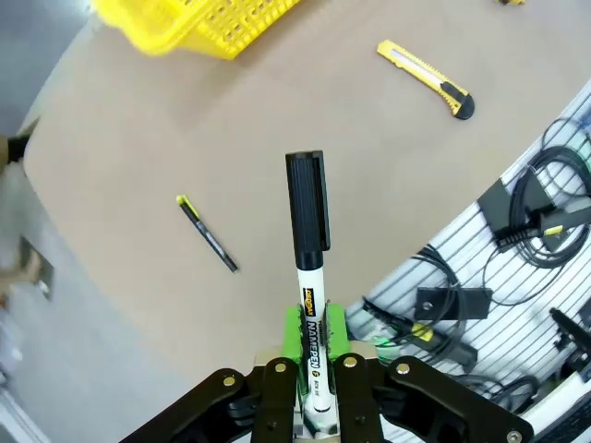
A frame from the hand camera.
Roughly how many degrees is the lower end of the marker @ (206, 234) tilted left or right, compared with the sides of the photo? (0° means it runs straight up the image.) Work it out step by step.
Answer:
Ends: lower (235, 271); upper (178, 195)
Result: right by 37 degrees
